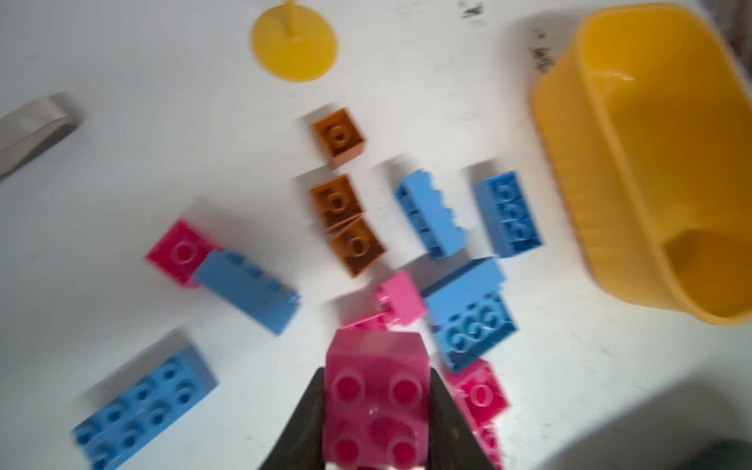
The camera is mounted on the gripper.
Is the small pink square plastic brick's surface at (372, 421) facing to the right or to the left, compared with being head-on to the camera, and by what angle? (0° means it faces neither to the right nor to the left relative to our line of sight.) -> 0 degrees
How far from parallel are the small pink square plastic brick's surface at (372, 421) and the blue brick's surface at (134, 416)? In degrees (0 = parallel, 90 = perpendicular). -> 10 degrees
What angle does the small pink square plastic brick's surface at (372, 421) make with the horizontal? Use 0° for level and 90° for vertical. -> 9 degrees
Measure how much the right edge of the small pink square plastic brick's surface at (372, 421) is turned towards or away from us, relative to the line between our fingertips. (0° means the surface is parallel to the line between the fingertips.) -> 0 degrees
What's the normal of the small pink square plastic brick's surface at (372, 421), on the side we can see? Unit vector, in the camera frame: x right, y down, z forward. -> x=0.01, y=-0.15, z=-0.99
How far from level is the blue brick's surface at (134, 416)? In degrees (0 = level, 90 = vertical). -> 1 degree
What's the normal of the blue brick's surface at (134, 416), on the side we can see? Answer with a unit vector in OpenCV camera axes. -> x=0.19, y=-0.19, z=-0.96
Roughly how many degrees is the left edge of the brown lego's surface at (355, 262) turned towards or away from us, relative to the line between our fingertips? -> towards by 9 degrees
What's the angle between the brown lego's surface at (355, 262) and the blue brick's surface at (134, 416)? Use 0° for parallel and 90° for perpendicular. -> 2 degrees
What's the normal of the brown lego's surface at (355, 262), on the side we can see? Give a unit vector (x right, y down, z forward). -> x=0.16, y=-0.17, z=-0.97
